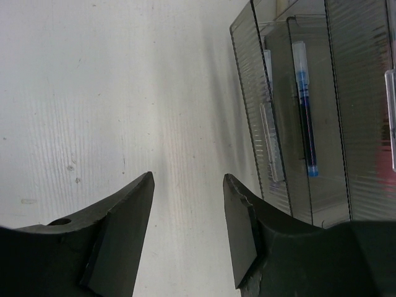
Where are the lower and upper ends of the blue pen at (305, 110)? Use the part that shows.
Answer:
(312, 176) and (297, 41)
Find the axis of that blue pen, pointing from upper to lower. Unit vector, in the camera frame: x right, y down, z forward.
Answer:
x=0.15, y=0.99, z=0.06
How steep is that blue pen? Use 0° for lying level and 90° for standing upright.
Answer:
0°
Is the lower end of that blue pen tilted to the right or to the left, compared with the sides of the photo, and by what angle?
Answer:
7° right
